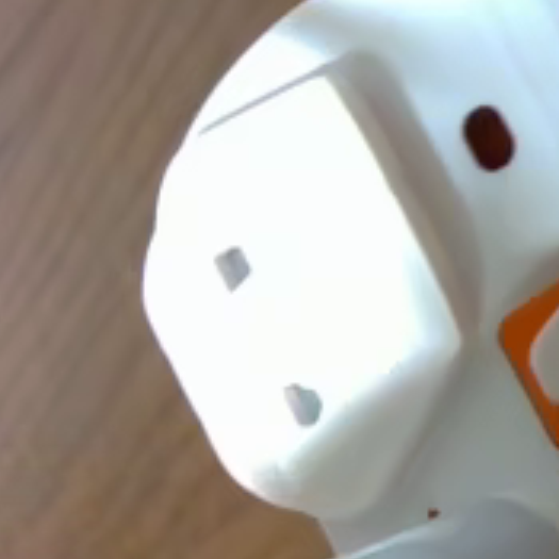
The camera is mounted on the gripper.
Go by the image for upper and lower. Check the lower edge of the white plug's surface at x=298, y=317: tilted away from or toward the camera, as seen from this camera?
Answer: away from the camera
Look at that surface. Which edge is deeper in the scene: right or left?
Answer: the left edge
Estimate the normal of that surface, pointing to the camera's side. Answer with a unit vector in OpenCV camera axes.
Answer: (-0.80, 0.13, -0.58)
